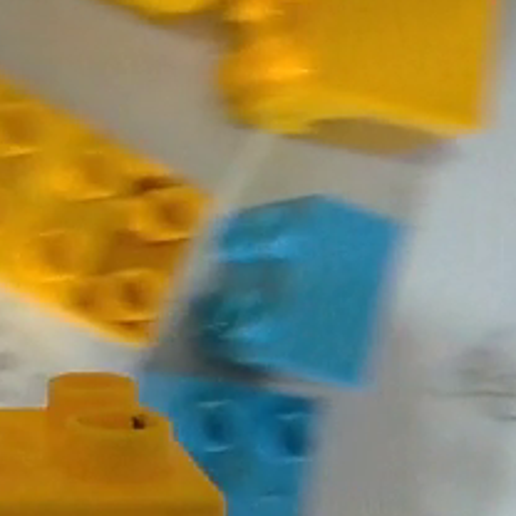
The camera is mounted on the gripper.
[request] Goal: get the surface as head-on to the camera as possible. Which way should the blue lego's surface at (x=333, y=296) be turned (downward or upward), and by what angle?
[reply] Turn it downward by 1°
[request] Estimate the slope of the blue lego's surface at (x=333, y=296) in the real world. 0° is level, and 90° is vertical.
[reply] 1°
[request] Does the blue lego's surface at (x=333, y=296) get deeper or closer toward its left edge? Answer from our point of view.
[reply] Closer
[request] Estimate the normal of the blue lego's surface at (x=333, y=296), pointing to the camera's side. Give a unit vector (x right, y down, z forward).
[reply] [0.47, -0.05, -0.88]
